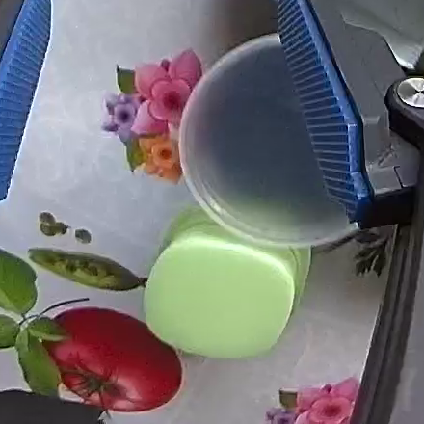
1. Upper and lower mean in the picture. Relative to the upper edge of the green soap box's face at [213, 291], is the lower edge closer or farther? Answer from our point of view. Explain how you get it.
Normal (right, down, forward): x=-0.18, y=0.29, z=-0.94
Result: farther
